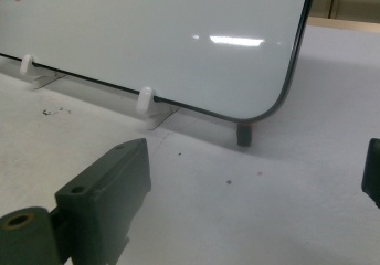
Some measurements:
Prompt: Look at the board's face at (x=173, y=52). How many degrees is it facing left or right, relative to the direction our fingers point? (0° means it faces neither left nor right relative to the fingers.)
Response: 24 degrees left

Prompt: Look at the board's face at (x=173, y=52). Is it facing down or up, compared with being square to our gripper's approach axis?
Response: Up

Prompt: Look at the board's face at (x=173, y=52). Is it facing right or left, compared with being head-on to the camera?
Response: Left

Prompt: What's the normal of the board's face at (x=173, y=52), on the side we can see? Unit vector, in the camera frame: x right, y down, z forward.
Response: [-0.55, 0.06, -0.84]

